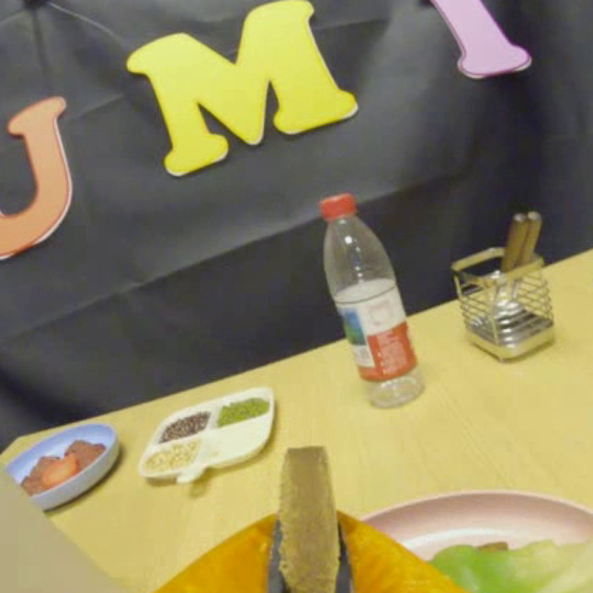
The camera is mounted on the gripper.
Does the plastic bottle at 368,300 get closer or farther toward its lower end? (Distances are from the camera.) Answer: farther
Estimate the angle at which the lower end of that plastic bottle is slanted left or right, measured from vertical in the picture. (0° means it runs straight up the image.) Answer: 17 degrees right
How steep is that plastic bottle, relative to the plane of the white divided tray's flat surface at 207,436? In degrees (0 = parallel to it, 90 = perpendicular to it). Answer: 83 degrees
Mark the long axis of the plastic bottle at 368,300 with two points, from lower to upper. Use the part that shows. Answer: 400,405 and 335,195
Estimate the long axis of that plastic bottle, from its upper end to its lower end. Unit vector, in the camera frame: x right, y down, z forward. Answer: [0.28, 0.95, 0.12]
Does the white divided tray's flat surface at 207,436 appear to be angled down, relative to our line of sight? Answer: nope
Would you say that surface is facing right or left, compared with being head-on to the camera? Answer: left
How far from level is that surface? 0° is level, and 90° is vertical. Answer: 1 degree
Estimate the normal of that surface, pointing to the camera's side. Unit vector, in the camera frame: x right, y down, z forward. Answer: [-0.35, -0.91, -0.21]
